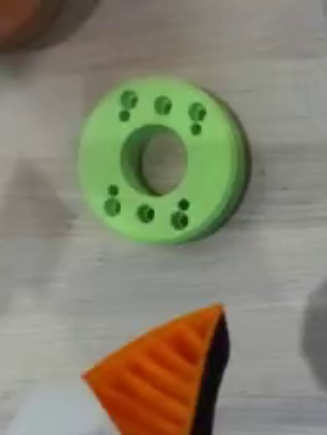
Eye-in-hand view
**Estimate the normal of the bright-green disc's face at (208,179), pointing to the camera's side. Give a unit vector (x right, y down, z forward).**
[-0.43, -0.04, -0.90]

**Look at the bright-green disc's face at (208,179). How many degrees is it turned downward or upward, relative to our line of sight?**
6 degrees upward

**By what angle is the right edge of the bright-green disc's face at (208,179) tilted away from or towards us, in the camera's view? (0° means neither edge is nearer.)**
22 degrees towards us

